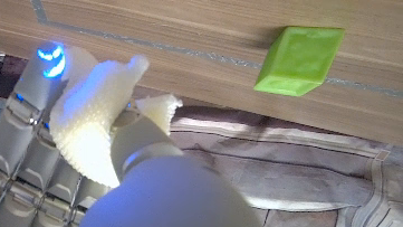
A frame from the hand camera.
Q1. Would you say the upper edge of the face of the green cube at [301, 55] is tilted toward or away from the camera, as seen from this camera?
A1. Away

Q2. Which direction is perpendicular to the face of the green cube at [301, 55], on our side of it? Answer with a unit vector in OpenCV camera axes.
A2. (0.05, -0.16, -0.99)

